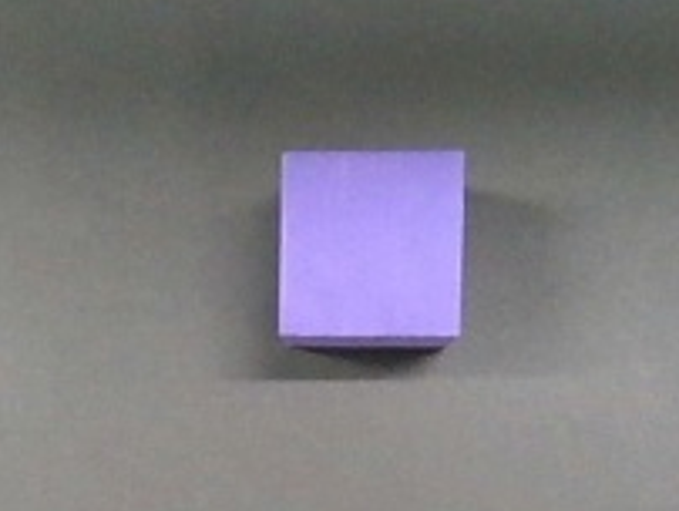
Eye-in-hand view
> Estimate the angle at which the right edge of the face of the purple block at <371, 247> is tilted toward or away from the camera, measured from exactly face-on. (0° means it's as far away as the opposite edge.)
Away by 2°
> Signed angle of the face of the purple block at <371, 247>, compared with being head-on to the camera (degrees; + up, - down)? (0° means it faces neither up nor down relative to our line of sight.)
7
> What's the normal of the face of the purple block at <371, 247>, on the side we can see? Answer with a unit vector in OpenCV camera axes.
x=0.02, y=-0.12, z=-0.99
